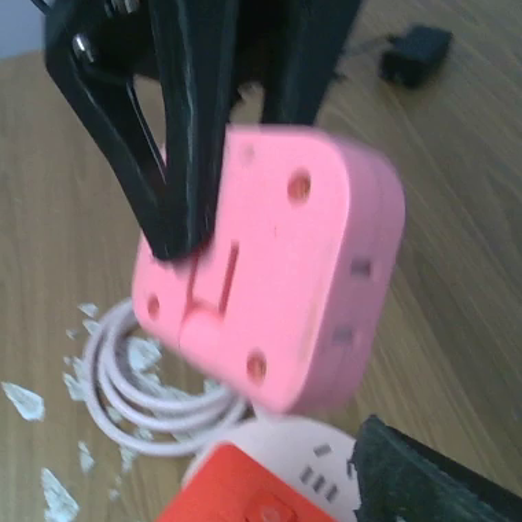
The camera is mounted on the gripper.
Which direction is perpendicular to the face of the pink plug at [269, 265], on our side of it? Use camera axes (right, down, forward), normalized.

x=-0.69, y=-0.04, z=-0.73

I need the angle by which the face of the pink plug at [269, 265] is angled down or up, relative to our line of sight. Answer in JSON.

{"direction": "up", "degrees": 3}

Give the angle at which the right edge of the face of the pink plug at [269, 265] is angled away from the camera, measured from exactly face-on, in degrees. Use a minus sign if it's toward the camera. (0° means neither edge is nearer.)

-42

